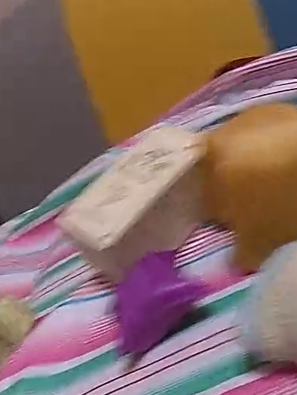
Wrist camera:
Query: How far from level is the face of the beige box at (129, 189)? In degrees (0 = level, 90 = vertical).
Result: 22 degrees.
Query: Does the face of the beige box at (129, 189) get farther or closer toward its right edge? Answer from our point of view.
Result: Closer.
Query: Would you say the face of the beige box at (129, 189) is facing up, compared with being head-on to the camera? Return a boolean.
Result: True
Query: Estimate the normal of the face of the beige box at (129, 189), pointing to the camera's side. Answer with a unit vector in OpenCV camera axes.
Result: x=-0.33, y=-0.68, z=-0.66
